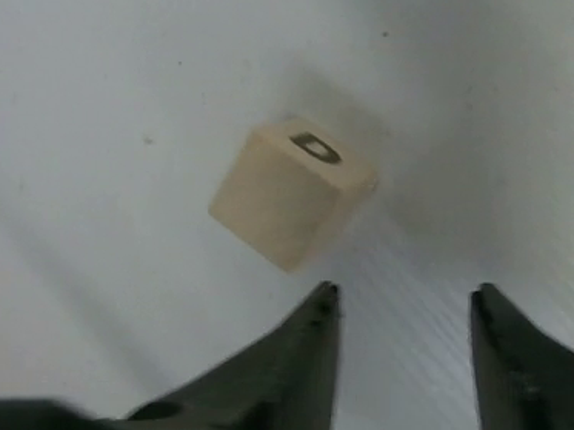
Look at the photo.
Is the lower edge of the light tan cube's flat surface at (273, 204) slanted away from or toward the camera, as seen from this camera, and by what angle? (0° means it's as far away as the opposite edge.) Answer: 5 degrees away from the camera
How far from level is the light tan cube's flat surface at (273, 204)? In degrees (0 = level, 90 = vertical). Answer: 8 degrees
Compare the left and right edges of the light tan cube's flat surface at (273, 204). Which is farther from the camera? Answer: The left edge
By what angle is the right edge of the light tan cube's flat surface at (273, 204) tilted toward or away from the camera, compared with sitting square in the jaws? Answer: 19 degrees toward the camera
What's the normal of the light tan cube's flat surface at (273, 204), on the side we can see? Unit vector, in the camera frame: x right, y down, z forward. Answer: [-0.50, 0.10, -0.86]
